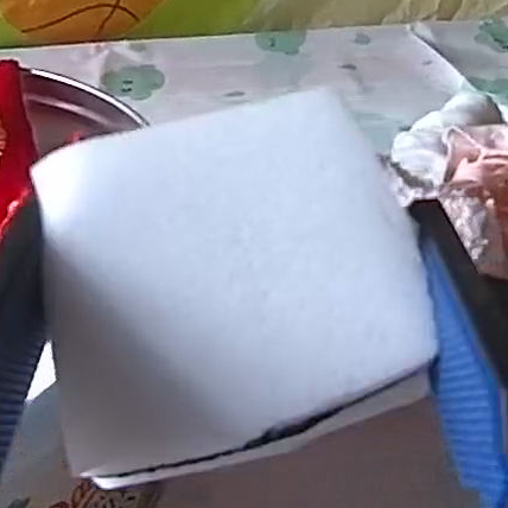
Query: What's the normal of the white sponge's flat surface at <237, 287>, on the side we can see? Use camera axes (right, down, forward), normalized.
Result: x=0.02, y=-0.41, z=-0.91
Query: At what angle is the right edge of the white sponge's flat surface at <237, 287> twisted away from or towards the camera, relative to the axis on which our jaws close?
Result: Towards by 1°.
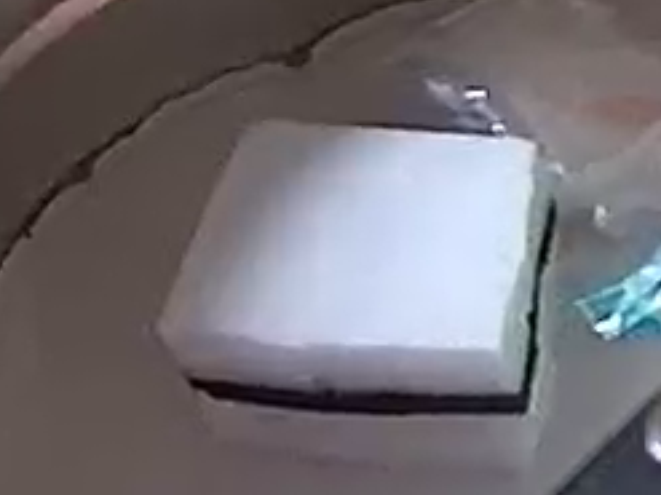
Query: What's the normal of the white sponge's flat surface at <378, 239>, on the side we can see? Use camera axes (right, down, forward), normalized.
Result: x=-0.17, y=-0.76, z=-0.62
